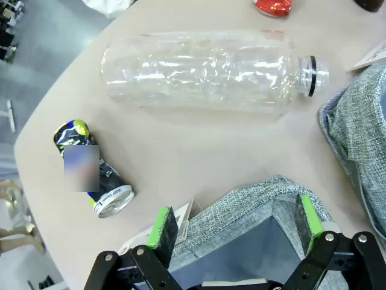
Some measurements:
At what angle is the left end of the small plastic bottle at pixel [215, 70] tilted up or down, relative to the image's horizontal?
3° up
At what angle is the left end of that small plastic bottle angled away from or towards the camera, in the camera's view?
6° away from the camera
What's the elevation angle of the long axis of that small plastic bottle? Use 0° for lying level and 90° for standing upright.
7°
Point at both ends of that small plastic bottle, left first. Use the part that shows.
[101, 72] and [327, 82]
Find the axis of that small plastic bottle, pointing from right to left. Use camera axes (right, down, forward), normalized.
[-0.98, -0.08, 0.17]
